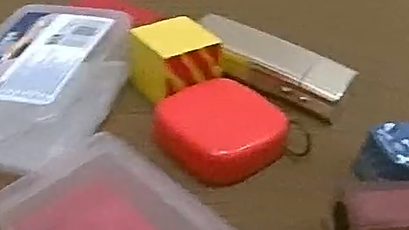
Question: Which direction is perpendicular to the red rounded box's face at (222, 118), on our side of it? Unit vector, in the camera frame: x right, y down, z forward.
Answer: (0.06, -0.78, -0.62)

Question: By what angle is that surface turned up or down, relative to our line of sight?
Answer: Up by 51°.

